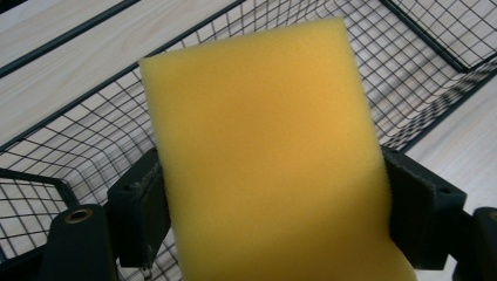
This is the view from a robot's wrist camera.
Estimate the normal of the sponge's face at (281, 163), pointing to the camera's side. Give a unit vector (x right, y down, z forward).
(0.06, -0.04, -1.00)
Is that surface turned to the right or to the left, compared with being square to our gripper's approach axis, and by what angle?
right by 3 degrees
